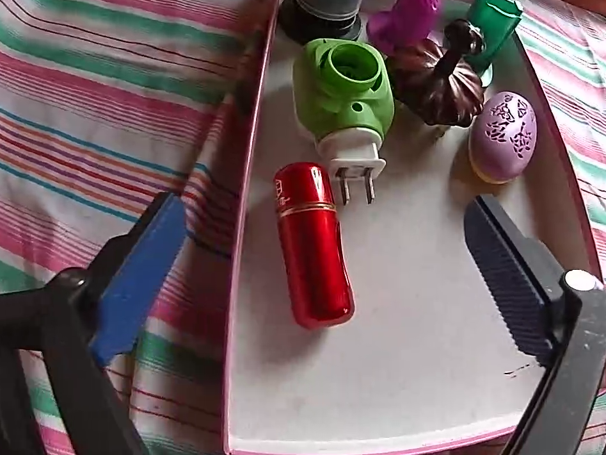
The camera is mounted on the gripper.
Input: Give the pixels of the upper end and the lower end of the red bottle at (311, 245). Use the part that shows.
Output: (297, 162) and (326, 327)
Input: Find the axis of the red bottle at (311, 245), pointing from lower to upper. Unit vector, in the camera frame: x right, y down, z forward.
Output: x=-0.15, y=-0.95, z=0.27
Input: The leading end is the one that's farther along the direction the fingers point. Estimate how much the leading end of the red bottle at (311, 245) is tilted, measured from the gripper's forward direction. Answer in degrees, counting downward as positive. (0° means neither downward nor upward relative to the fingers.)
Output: -39
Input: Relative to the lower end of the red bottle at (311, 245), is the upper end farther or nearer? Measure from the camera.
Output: Farther.
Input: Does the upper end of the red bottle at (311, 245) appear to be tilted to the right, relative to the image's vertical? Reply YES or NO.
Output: NO
